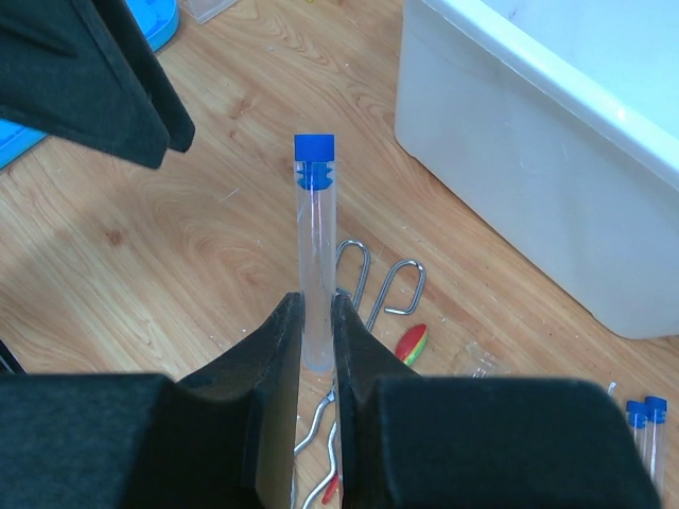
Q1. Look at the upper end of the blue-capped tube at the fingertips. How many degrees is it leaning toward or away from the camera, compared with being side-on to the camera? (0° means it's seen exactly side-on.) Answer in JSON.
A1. {"direction": "toward", "degrees": 21}

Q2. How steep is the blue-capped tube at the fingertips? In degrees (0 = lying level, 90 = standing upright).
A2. 40°

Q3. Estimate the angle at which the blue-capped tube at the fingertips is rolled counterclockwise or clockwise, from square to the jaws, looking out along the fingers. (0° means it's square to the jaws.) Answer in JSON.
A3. {"direction": "counterclockwise", "degrees": 1}

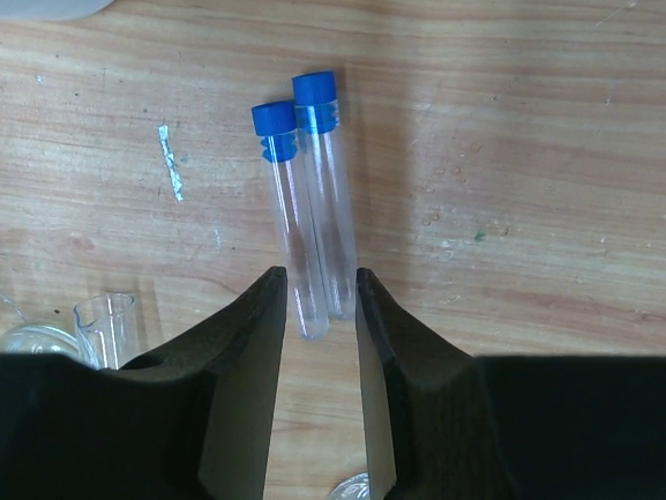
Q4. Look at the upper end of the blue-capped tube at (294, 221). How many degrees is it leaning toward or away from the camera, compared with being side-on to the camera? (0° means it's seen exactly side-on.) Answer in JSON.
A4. {"direction": "toward", "degrees": 23}

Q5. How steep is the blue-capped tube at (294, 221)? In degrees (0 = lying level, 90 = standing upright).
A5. 3°

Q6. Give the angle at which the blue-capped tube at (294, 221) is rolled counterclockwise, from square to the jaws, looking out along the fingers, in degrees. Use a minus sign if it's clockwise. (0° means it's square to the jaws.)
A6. 8

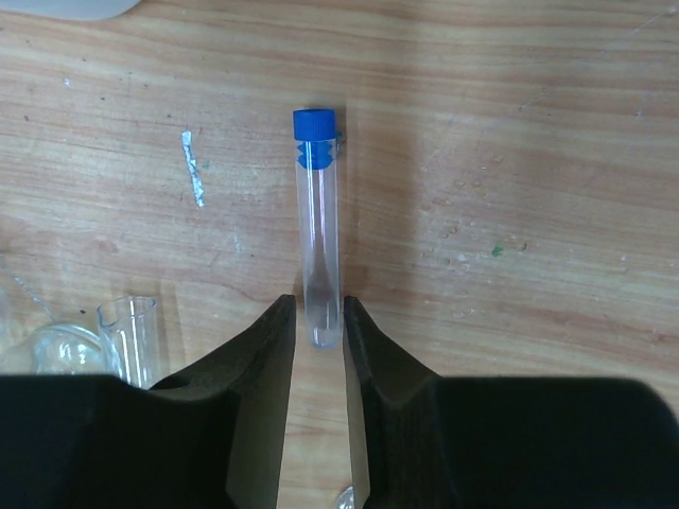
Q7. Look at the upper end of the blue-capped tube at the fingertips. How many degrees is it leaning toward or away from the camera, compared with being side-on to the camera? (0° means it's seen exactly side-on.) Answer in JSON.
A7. {"direction": "toward", "degrees": 24}

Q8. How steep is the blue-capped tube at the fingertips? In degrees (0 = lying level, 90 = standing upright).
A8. 4°

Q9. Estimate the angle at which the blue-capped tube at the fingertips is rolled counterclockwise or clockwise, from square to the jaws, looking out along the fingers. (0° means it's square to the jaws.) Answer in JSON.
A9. {"direction": "counterclockwise", "degrees": 2}

